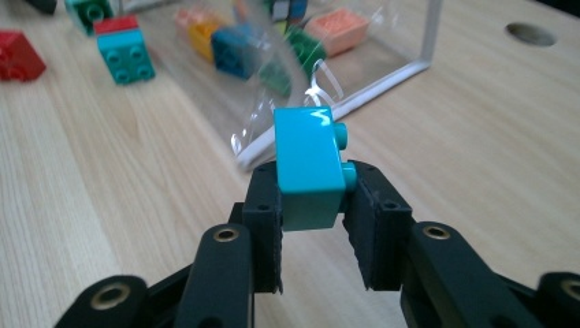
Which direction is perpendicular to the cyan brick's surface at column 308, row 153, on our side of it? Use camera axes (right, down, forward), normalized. [0.00, -0.49, -0.87]
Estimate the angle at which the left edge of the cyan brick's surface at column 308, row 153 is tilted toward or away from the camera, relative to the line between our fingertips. 1° away from the camera
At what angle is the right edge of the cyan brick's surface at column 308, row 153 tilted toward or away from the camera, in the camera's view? 3° away from the camera
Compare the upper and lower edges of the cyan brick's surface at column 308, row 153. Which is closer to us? The lower edge
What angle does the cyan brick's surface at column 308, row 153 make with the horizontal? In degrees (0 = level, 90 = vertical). 9°
